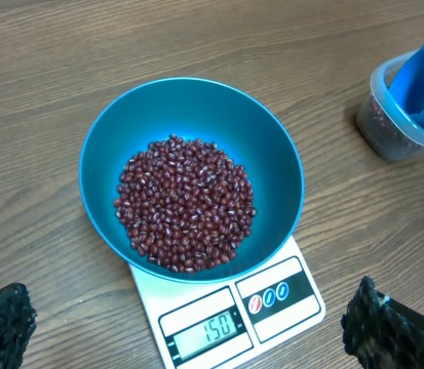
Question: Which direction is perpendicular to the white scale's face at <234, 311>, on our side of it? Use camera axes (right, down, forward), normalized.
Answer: x=0.23, y=-0.31, z=-0.92

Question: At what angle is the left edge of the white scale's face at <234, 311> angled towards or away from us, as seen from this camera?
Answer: towards by 17°

